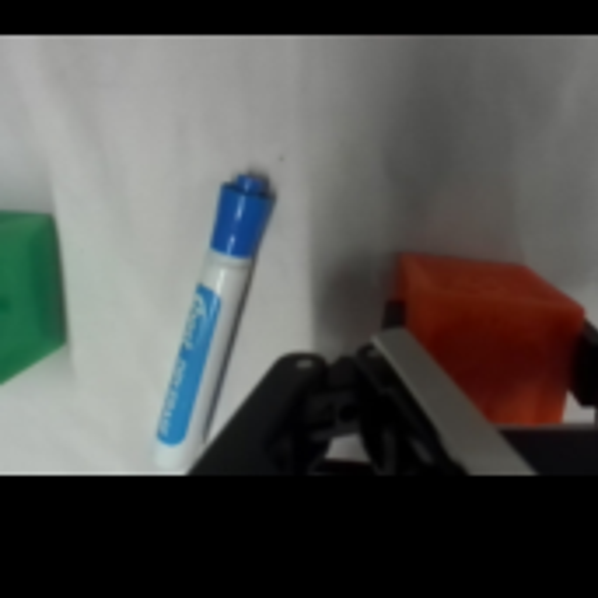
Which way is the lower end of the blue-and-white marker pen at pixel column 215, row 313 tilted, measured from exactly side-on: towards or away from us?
away from us
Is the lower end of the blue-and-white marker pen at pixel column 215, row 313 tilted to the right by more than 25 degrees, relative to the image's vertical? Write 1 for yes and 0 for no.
0
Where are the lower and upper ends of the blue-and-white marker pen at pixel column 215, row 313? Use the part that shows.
column 170, row 470 and column 254, row 178
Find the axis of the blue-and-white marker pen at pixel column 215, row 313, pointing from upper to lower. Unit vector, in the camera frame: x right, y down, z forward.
x=-0.28, y=0.91, z=0.32
